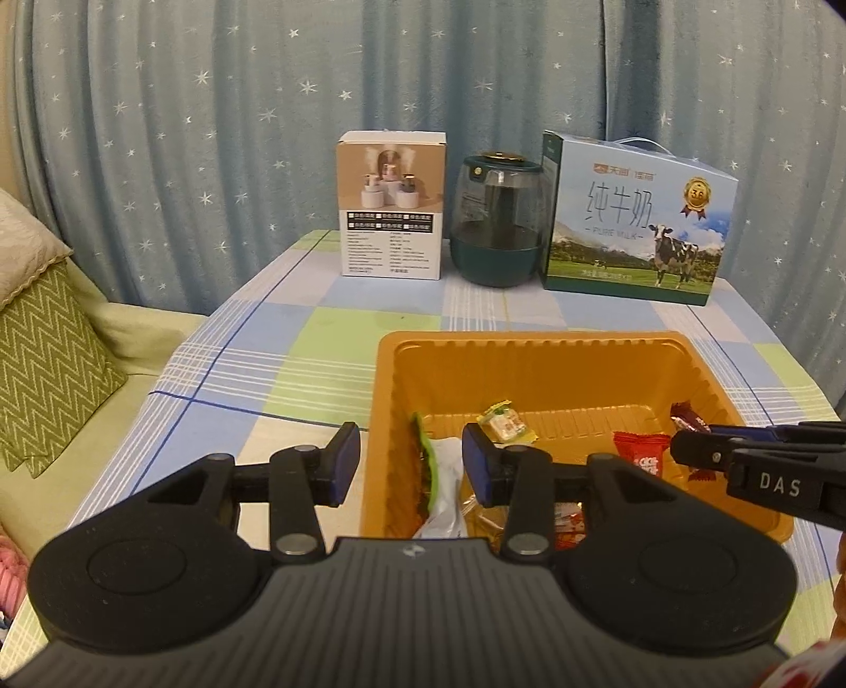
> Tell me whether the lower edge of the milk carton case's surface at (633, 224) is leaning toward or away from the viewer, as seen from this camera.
away from the viewer
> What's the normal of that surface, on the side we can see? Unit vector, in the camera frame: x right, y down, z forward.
[-0.11, 0.55, -0.83]
